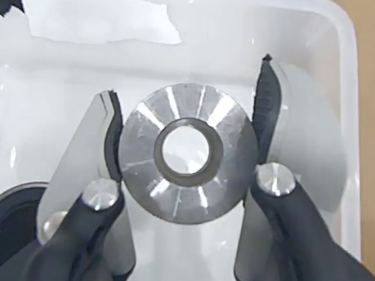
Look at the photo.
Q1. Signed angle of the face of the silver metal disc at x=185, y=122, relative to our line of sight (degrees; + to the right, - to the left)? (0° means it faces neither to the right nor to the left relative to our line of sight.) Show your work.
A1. Normal (right, down, forward): (-0.01, -0.07, -1.00)
Result: -1

